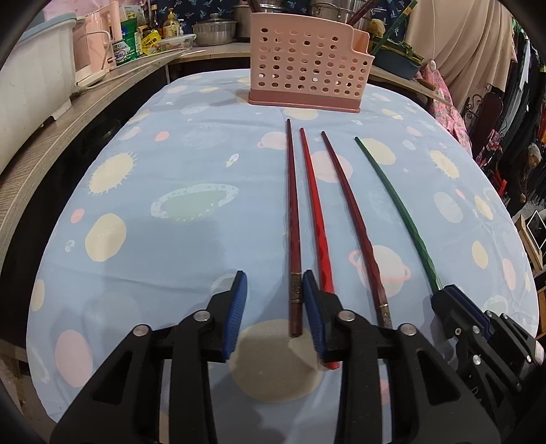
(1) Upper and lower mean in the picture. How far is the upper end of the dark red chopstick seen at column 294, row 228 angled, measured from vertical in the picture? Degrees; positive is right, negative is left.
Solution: -2
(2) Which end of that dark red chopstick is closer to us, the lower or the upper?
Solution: The lower end.
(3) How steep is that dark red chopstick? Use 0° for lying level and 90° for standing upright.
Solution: 0 deg.
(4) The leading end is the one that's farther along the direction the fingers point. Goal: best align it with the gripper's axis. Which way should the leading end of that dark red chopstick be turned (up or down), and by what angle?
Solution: Turn it 39 deg down.
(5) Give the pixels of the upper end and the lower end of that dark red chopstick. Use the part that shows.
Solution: column 288, row 119 and column 296, row 336
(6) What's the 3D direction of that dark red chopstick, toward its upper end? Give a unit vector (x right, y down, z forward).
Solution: (0.03, -0.81, 0.58)
